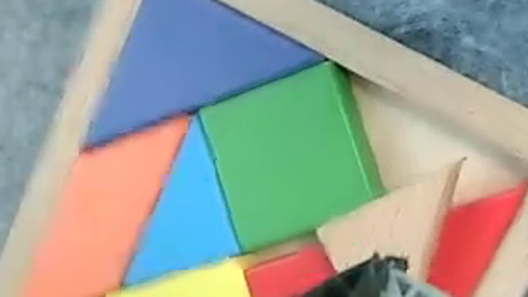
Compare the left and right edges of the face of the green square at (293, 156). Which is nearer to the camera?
right
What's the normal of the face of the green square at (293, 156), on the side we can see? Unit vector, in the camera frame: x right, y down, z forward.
[-0.47, 0.05, -0.88]
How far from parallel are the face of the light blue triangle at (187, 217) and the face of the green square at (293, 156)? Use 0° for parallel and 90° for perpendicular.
0°
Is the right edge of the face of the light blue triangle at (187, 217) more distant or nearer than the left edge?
nearer
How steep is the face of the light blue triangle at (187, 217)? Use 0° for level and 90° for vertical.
1°
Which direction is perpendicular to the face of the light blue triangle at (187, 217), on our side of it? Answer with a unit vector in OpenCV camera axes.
[-0.47, 0.05, -0.88]
